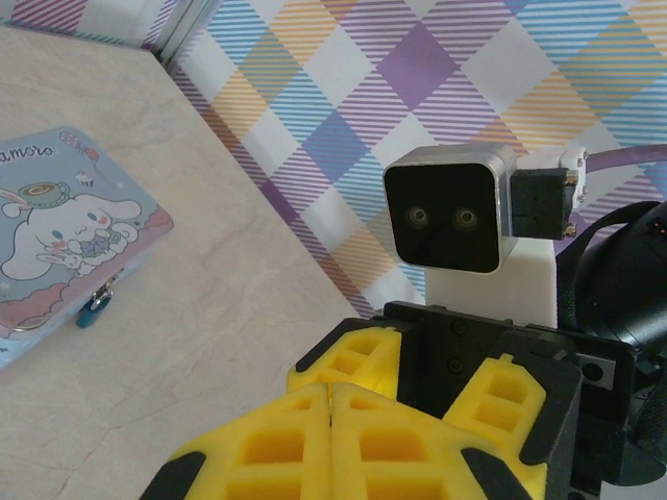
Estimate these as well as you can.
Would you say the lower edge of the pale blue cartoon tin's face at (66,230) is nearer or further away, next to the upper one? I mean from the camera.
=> nearer
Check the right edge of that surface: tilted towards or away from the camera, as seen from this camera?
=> away from the camera
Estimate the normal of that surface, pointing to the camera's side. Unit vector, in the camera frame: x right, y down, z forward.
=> (0.69, -0.55, -0.47)
